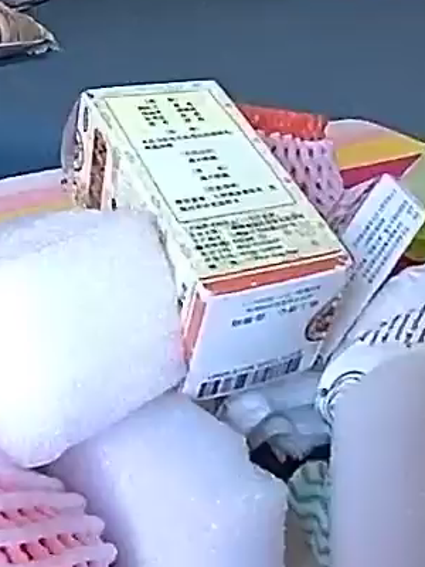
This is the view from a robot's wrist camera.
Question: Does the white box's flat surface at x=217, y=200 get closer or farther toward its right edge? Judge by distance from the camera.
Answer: farther

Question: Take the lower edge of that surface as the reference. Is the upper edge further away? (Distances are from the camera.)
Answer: yep

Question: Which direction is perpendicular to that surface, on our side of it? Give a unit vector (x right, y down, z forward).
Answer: (0.21, -0.68, -0.71)

